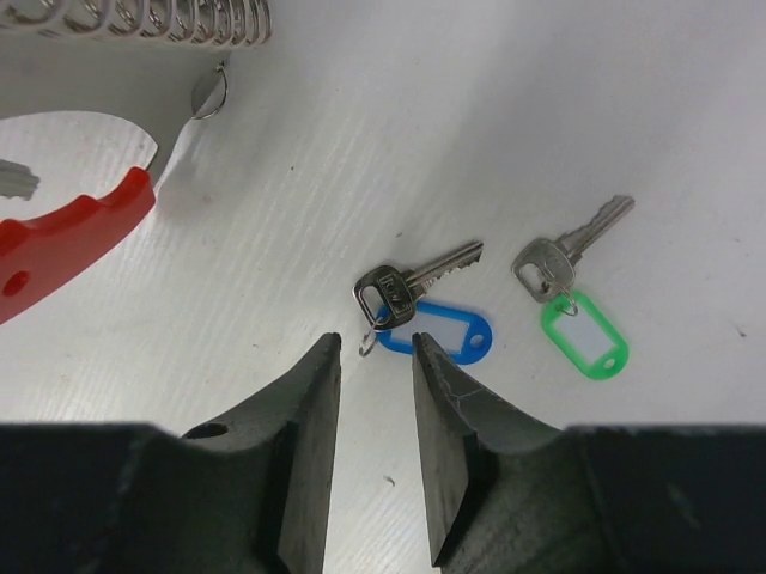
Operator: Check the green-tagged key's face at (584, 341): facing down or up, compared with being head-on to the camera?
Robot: down
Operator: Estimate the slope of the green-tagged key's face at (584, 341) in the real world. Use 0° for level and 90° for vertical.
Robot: 3°
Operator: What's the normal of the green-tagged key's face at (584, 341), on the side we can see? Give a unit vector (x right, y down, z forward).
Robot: x=0.09, y=0.38, z=-0.92
